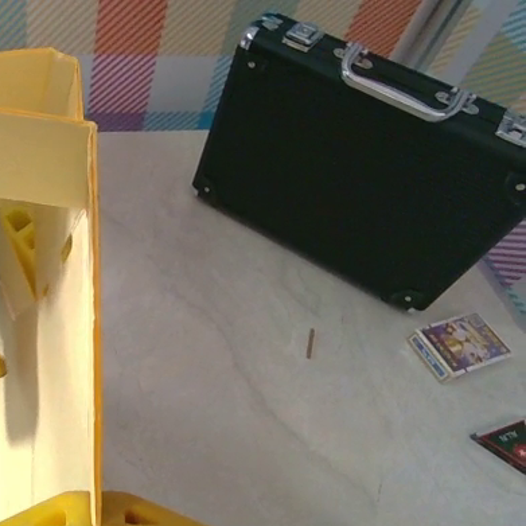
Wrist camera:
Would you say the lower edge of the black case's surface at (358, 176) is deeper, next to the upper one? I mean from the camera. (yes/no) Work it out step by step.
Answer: Normal (right, down, forward): (-0.41, 0.60, -0.69)
Result: Yes.
